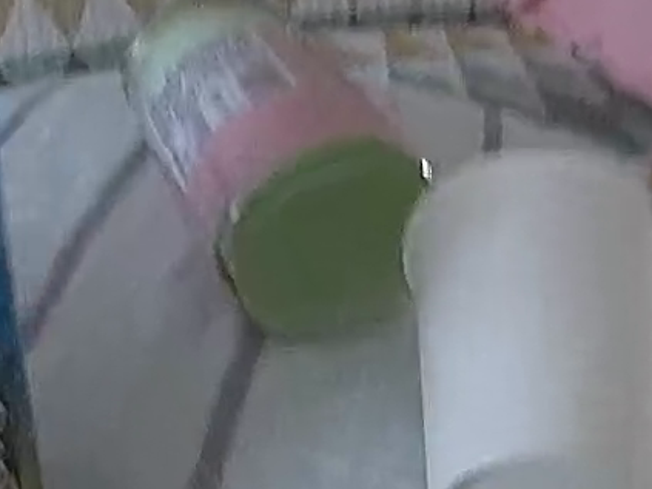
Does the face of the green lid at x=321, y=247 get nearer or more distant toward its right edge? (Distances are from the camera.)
More distant.
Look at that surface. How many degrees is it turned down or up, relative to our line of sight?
29° down.
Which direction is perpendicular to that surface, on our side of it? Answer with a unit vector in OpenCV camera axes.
x=0.29, y=0.46, z=-0.84
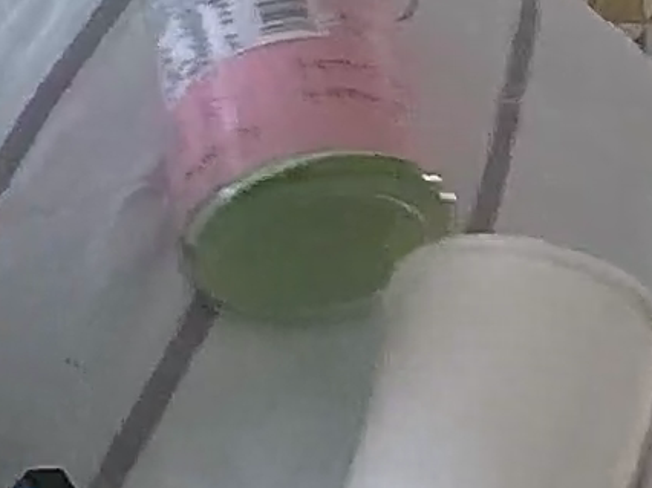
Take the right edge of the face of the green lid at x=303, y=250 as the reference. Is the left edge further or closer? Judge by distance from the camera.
Closer.
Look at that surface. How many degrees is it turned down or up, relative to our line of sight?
53° down.
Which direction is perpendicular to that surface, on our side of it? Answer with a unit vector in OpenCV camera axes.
x=0.14, y=0.79, z=-0.59
